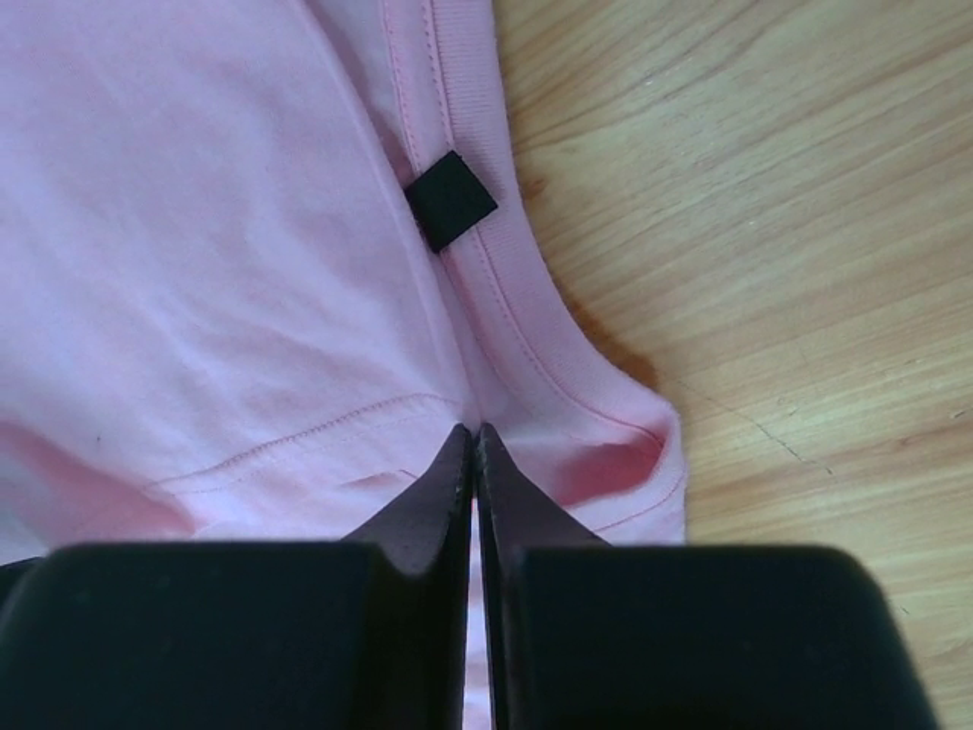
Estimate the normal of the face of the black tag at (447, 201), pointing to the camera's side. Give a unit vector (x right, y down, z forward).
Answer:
(-0.12, 0.55, -0.83)
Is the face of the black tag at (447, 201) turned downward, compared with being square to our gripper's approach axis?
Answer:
Nope.
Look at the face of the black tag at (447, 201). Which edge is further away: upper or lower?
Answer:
Lower.
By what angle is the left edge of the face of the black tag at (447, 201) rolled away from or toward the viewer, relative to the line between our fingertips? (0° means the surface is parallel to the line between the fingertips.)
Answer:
Away by 7 degrees.
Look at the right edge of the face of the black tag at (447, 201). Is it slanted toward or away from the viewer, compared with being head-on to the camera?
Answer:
Toward.
